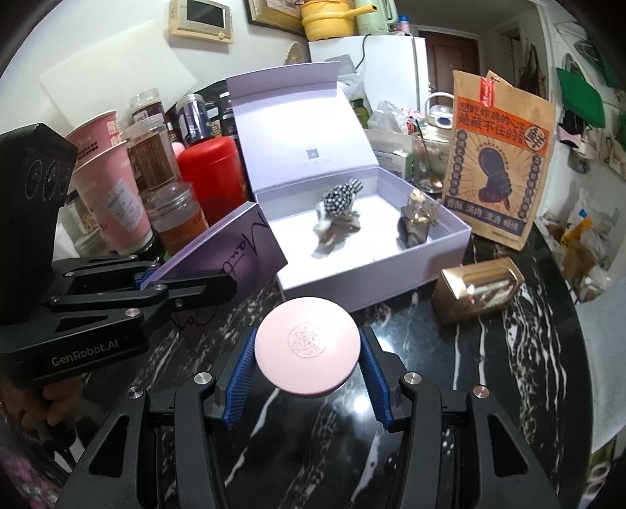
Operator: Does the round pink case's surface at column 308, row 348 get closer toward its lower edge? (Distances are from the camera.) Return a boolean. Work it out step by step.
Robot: Normal (right, down, forward): x=-0.07, y=-0.66, z=-0.75
Result: True
